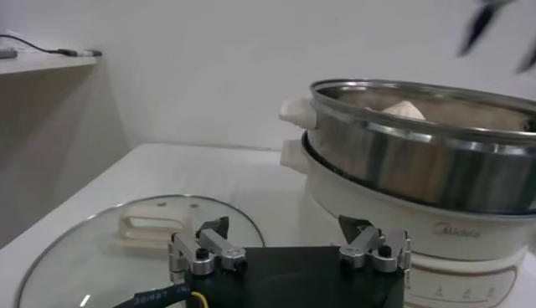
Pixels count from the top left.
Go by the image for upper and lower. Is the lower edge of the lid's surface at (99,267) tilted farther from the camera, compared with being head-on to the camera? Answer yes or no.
No.
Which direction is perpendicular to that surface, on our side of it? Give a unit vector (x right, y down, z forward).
[0.06, -0.91, -0.41]
